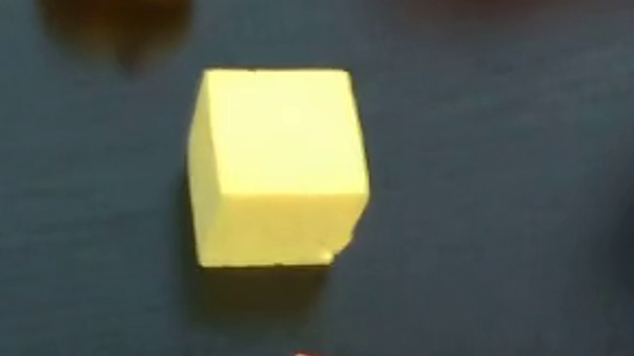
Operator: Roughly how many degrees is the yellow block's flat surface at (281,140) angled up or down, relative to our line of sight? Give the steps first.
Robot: Normal (right, down, forward): [0.20, -0.54, -0.82]
Result: 35 degrees up
